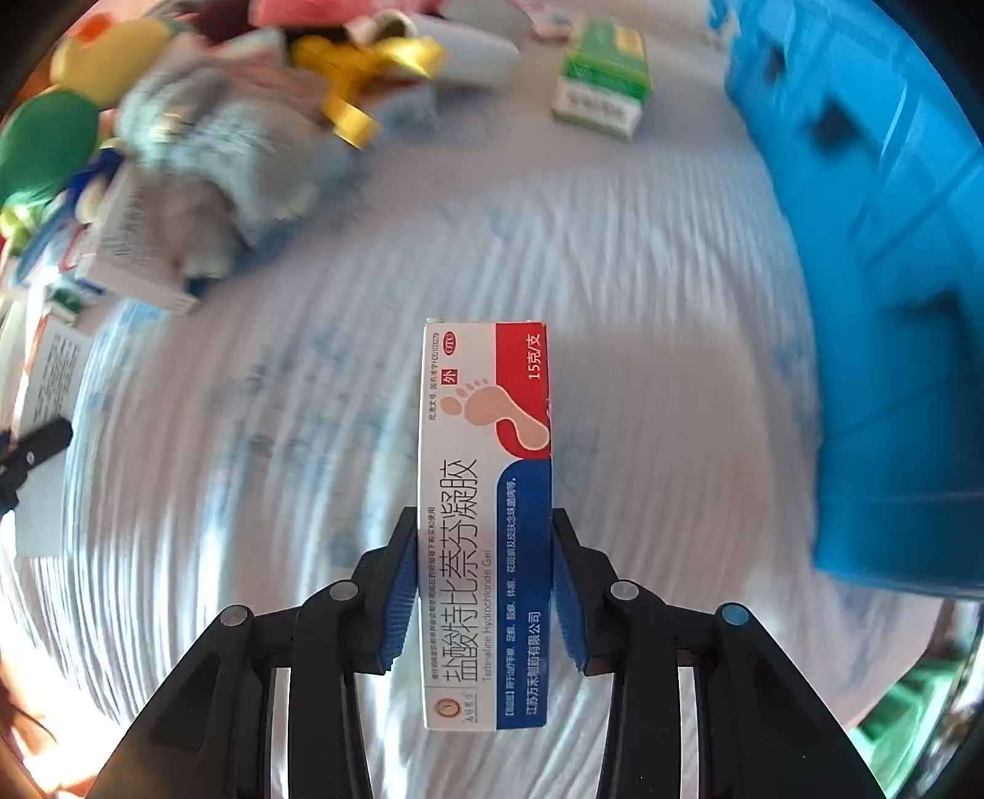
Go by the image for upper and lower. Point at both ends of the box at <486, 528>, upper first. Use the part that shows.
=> <490, 320> and <480, 731>
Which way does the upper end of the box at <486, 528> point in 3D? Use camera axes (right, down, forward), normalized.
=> x=0.02, y=-0.96, z=0.29
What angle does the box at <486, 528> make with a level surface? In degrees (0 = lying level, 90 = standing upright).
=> 0 degrees
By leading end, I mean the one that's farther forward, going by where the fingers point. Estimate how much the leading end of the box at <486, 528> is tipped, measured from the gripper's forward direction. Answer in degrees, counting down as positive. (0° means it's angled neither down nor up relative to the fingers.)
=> -61
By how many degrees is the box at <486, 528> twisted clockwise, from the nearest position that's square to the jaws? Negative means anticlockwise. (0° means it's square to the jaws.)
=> 1
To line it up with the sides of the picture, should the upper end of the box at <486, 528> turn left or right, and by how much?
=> turn it 1 degree left
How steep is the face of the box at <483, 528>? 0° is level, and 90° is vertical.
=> 2 degrees
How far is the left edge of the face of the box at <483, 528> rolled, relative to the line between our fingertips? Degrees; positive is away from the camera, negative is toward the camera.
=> 0
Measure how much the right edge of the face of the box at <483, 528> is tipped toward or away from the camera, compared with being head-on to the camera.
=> 0 degrees
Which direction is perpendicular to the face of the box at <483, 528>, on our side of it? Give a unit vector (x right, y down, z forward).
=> x=0.03, y=-0.29, z=-0.96
